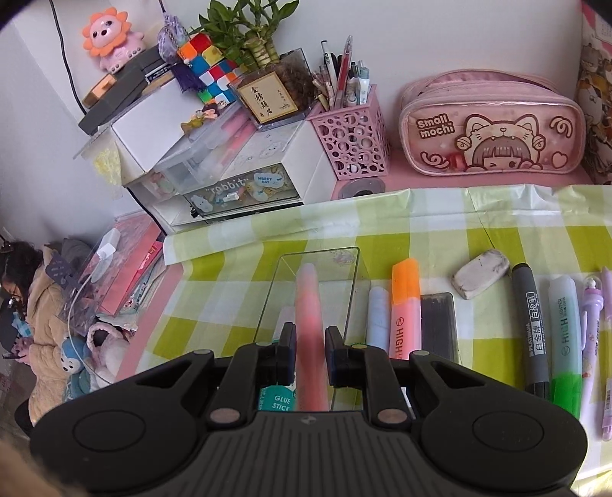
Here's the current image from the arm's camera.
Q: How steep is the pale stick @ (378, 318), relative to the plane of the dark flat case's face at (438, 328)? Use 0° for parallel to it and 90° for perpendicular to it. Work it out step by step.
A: Ends: upper (378, 285); lower (376, 351)
Axis, lower to upper (right, down, forward): x=0.17, y=-0.71, z=0.68
Other normal: x=-0.31, y=-0.67, z=-0.67
Result: 2 degrees
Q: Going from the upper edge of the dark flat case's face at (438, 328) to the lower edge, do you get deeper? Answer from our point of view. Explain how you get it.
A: Normal (right, down, forward): x=-0.31, y=-0.67, z=-0.67
Result: no
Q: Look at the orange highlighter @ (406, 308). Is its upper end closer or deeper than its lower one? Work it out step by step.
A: Ends: upper (405, 258); lower (405, 359)
Axis, lower to upper (right, down, forward): x=0.17, y=-0.77, z=0.61
Result: deeper
